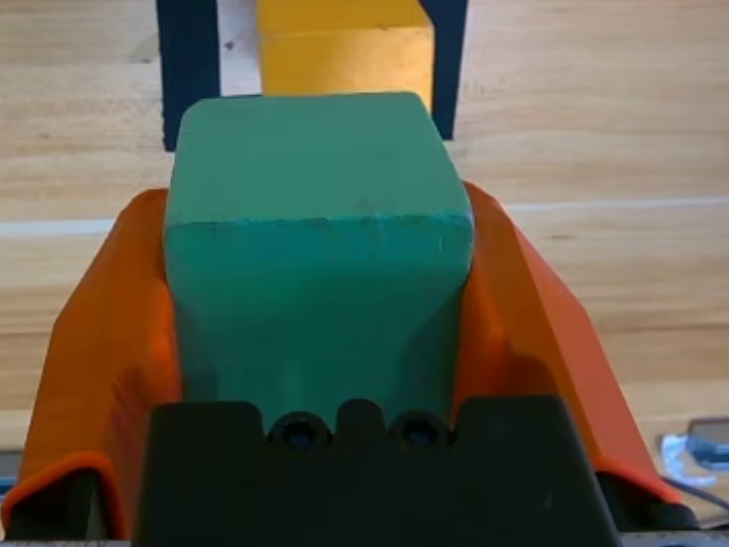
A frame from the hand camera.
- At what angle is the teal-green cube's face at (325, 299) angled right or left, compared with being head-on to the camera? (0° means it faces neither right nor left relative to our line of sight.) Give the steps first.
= Normal (right, down, forward): (0.11, 0.55, -0.83)
Result: 5° right.
